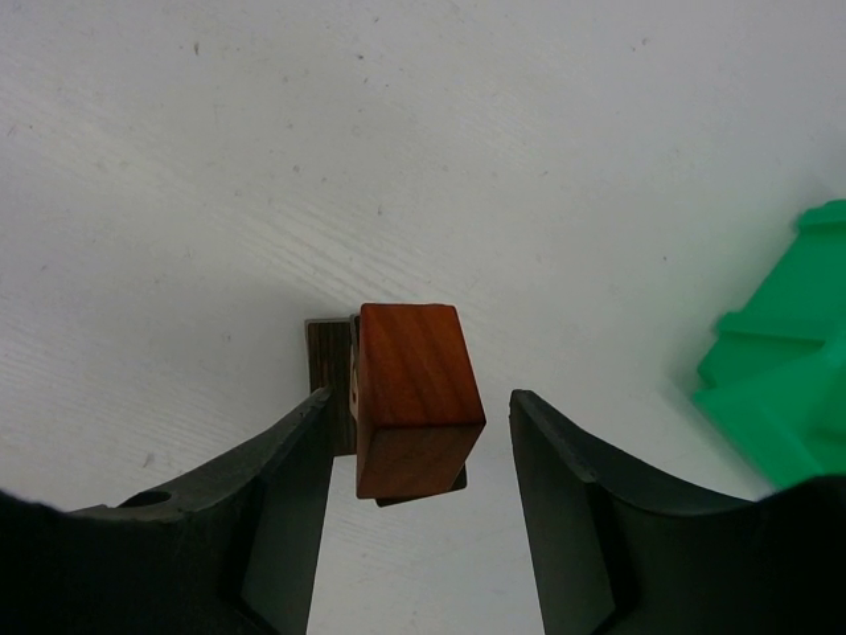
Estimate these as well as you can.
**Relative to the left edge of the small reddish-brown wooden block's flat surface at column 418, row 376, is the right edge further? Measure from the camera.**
Yes.

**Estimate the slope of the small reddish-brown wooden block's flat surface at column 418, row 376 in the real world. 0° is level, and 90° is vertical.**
35 deg.

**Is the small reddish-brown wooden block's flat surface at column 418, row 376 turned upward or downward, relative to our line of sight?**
Up.

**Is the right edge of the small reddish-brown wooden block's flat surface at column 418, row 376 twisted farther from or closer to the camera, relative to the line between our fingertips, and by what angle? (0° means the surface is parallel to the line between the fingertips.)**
Farther by 13 deg.

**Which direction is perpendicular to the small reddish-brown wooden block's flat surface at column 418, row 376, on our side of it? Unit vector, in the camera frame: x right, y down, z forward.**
(0.21, -0.55, -0.81)

